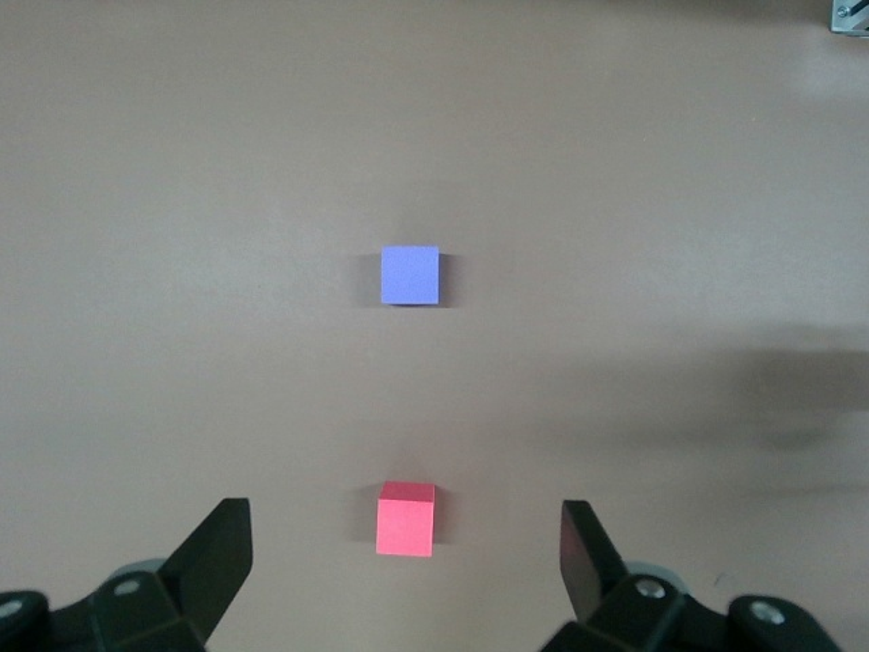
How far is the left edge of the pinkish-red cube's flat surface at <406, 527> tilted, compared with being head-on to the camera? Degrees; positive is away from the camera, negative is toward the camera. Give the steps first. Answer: Normal (right, down, forward): [0.00, 0.04, -1.00]
Result: 3
